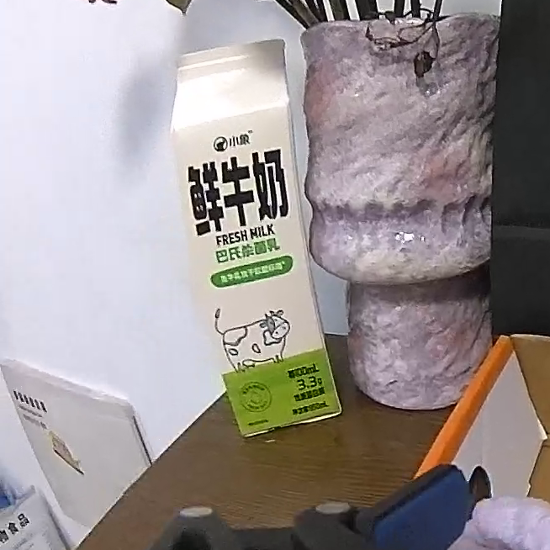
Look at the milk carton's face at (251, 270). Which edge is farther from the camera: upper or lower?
the lower edge
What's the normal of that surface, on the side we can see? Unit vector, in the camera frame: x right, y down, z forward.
x=0.01, y=0.31, z=-0.95
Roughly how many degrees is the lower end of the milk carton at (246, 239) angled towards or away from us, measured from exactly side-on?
away from us by 14°
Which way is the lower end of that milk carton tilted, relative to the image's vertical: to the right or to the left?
to the right
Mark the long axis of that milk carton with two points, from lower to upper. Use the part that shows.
(296, 427) and (221, 47)
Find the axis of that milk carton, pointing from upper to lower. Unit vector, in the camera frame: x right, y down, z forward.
x=0.23, y=0.93, z=0.28
